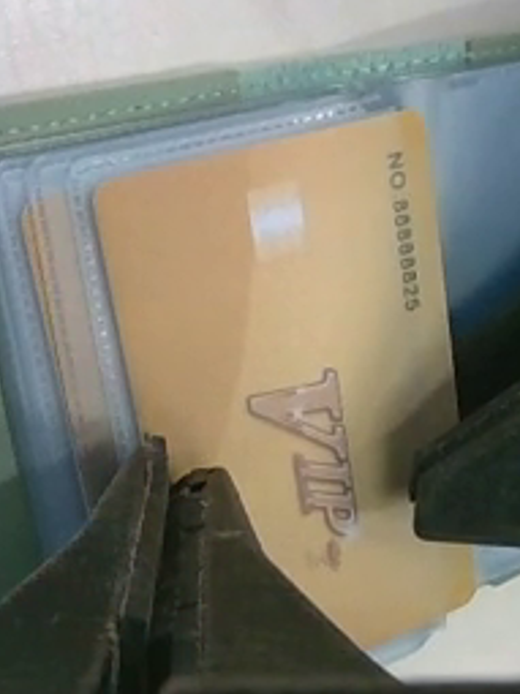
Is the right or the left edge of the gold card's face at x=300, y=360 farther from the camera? right
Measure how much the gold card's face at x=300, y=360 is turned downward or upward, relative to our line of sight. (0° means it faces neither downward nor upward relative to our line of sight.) down by 14 deg
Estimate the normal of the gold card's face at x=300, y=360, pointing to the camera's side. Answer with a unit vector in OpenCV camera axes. [0.45, 0.20, -0.87]
